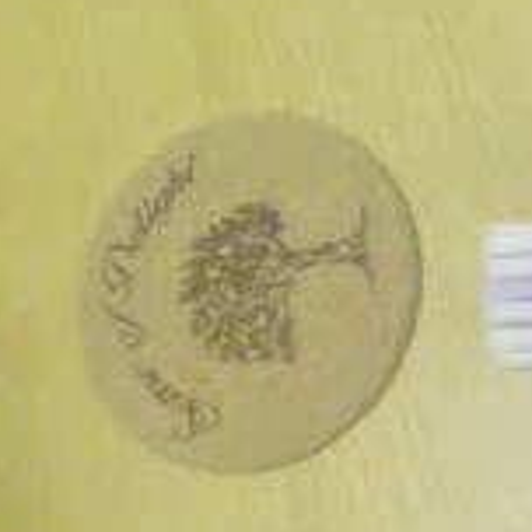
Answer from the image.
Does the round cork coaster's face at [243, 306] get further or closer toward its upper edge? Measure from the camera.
further
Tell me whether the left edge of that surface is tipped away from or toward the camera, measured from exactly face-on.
away from the camera
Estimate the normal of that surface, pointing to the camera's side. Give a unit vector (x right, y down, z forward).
x=-0.44, y=-0.28, z=-0.86
